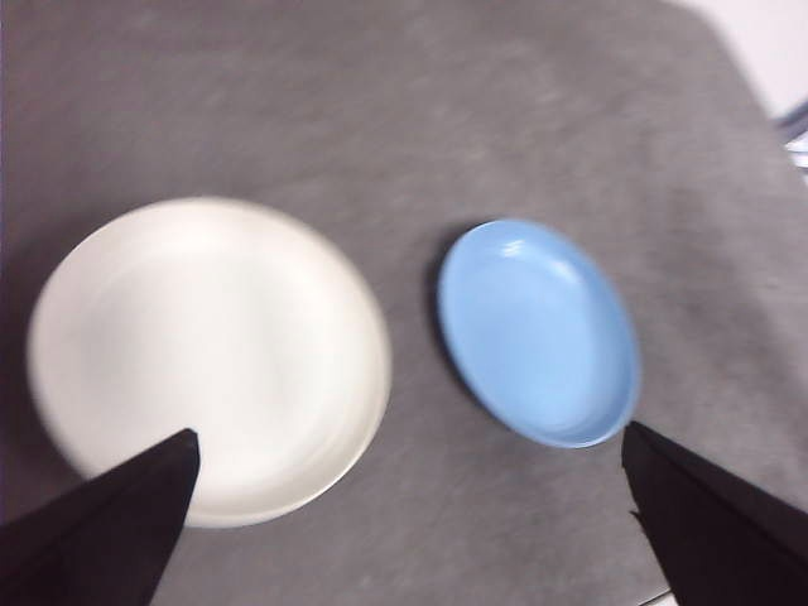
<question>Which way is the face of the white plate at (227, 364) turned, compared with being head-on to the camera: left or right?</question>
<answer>right</answer>
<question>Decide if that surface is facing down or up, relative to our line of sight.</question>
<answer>up</answer>
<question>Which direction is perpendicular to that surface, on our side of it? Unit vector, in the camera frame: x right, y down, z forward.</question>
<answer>x=0.45, y=-0.39, z=-0.80</answer>
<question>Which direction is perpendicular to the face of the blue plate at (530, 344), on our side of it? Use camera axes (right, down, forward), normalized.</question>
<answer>x=0.47, y=-0.39, z=-0.79</answer>
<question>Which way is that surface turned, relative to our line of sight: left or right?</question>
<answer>right</answer>
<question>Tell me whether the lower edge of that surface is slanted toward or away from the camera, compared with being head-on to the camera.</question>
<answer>toward the camera</answer>
